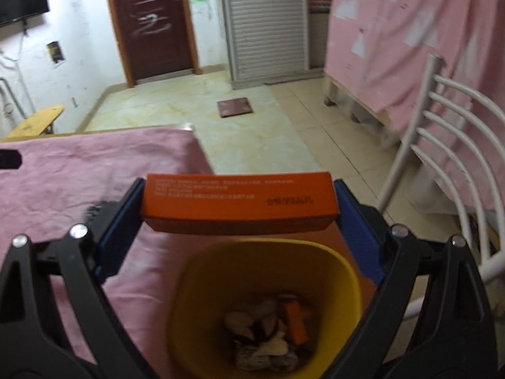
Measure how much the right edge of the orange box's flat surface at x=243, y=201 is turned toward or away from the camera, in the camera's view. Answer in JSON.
{"direction": "away", "degrees": 3}
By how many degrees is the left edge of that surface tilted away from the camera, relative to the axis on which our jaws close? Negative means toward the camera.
-2
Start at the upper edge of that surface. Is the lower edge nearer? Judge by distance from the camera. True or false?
True
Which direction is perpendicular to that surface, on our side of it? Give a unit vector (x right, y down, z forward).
(0.08, -0.35, -0.93)
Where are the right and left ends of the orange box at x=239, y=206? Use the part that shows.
x=337, y=196 and x=142, y=206
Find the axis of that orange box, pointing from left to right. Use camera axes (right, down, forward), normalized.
(0.99, -0.05, 0.11)
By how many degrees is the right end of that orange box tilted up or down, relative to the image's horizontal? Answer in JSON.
{"direction": "up", "degrees": 3}
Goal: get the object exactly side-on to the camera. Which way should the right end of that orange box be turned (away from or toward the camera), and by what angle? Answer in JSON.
{"turn": "toward", "degrees": 3}
